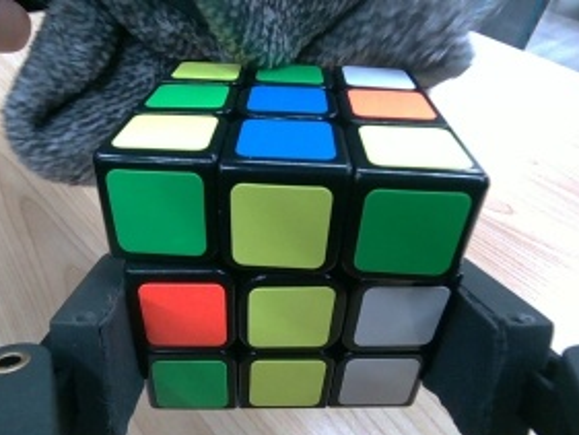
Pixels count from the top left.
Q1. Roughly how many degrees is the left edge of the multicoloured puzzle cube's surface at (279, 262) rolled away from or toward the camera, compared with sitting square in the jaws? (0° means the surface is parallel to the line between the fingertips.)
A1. Away from the camera by 3 degrees.

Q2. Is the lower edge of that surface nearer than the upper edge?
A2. Nope.

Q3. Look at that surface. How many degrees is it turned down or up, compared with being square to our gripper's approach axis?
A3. Down by 16 degrees.

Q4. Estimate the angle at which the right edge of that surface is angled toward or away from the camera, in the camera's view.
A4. Away from the camera by 1 degree.

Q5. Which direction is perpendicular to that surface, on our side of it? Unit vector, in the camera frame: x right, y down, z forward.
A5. x=0.03, y=0.50, z=-0.87

